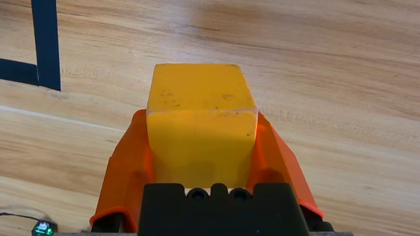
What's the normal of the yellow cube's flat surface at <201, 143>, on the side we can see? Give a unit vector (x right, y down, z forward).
x=0.09, y=0.53, z=-0.84

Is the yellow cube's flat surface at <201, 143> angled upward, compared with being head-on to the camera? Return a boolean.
false

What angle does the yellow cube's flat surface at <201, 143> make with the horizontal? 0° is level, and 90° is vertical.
9°

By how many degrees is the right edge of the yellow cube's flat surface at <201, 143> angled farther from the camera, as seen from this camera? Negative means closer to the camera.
4

